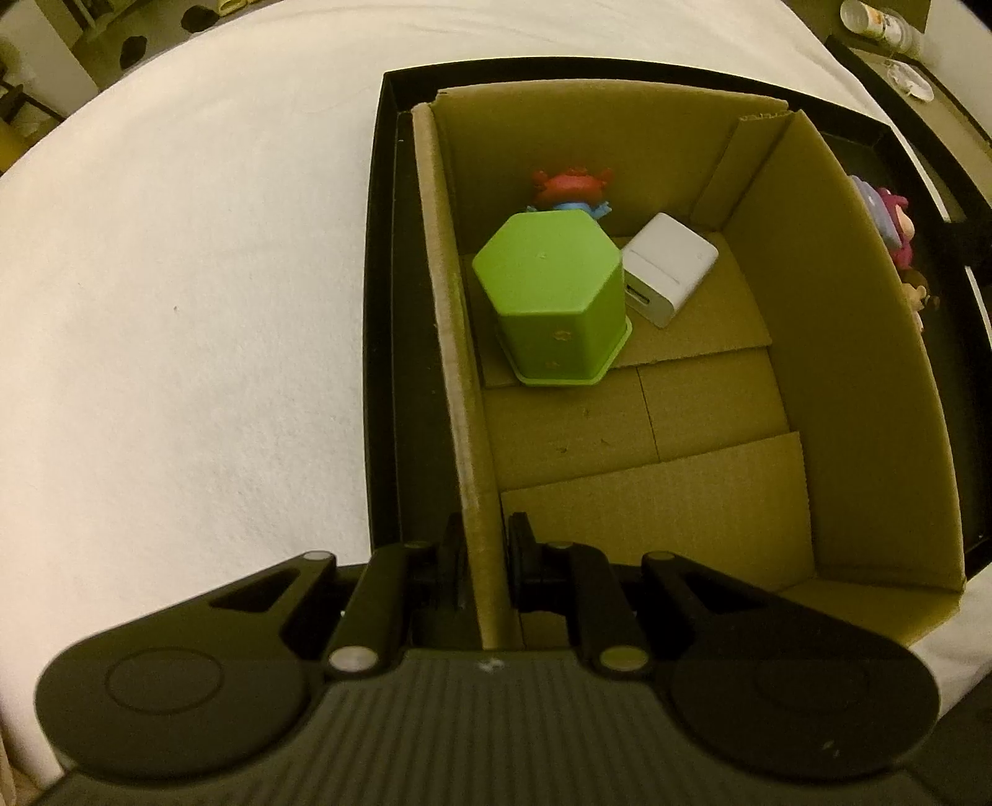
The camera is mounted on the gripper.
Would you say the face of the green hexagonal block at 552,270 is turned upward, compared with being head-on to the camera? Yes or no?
yes
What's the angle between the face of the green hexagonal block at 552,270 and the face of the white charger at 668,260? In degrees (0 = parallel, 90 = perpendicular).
11°
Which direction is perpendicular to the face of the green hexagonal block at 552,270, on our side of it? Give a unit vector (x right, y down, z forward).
x=-0.16, y=-0.32, z=-0.93
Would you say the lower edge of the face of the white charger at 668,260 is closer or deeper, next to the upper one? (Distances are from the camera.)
closer
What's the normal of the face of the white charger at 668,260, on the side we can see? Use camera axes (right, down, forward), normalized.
x=0.01, y=-0.28, z=-0.96
